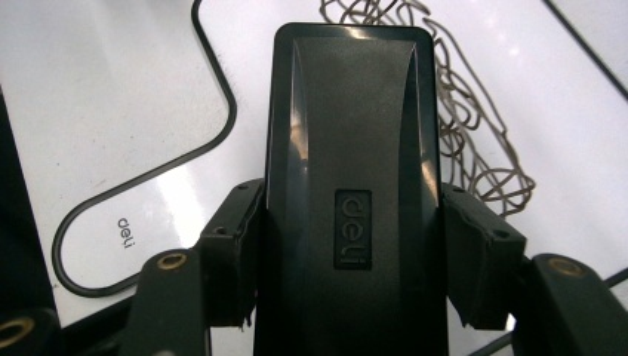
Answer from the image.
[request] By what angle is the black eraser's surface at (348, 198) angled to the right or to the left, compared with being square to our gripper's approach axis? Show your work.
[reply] Normal (right, down, forward): (0.00, -0.21, -0.98)
Fingers: (-0.01, -0.31, 0.95)
Result: to the left by 1°
